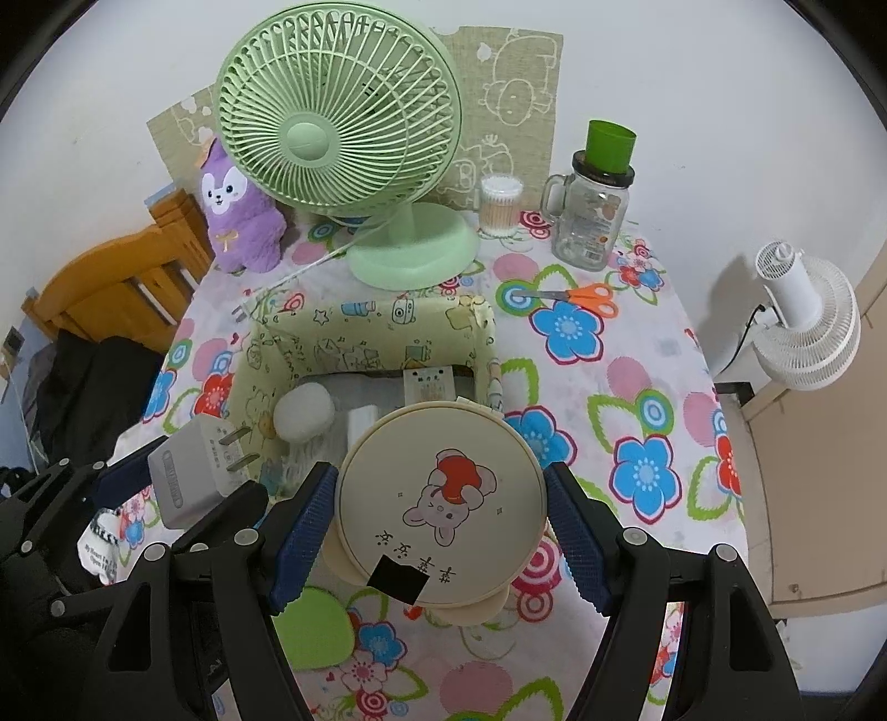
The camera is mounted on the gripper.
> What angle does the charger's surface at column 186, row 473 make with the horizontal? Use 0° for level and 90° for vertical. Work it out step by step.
Normal (right, down, forward): [-0.09, -0.34, -0.94]
Up: [-0.06, -0.54, -0.84]
Result: 13 degrees
